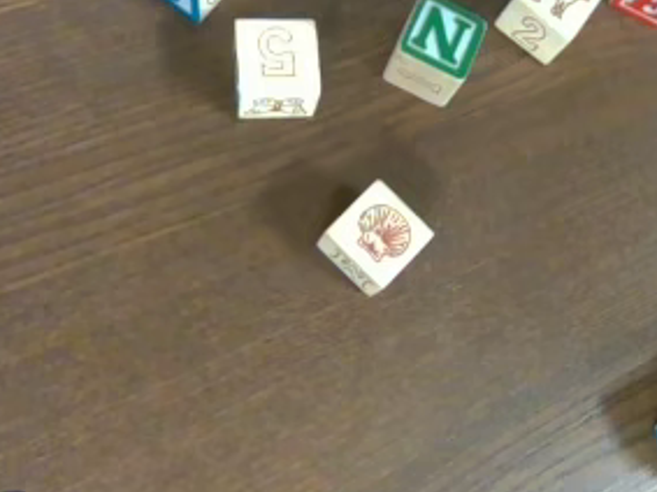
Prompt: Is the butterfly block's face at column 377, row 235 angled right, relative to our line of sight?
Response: Yes.

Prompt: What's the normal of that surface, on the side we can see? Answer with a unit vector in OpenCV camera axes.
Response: x=0.12, y=-0.16, z=-0.98

